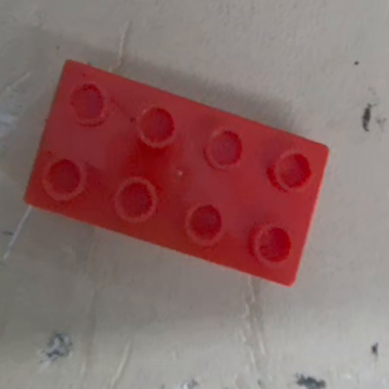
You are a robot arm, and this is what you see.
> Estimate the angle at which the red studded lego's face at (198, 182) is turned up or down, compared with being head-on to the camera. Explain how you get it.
Normal (right, down, forward): [0.03, 0.10, -0.99]
Result: Down by 5°
